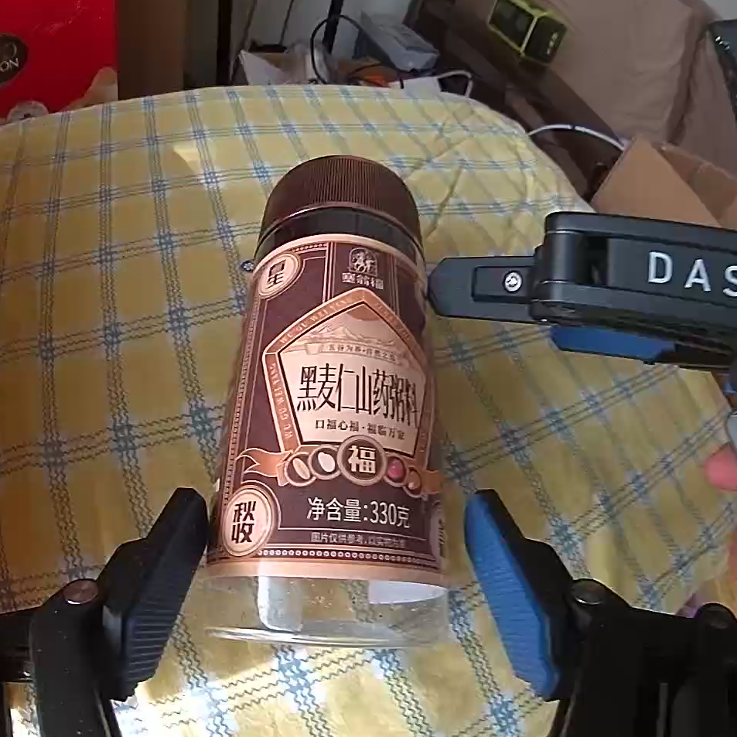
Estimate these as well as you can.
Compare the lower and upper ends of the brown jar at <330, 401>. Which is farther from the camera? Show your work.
Ends: upper <343, 155>; lower <318, 645>
Axis, lower to upper (right, down, forward): x=0.01, y=-0.86, z=0.51
Result: the upper end
